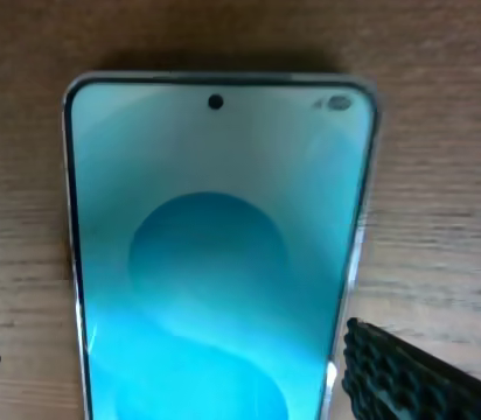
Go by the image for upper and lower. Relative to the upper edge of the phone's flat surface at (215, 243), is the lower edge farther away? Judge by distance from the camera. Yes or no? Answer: yes
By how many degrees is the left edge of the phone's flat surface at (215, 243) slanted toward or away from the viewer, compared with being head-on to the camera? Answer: toward by 1°
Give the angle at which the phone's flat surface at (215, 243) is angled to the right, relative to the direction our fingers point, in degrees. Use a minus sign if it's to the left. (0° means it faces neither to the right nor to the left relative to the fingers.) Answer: -5
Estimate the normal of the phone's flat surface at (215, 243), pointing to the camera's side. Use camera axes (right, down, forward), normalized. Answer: x=0.07, y=0.32, z=-0.94
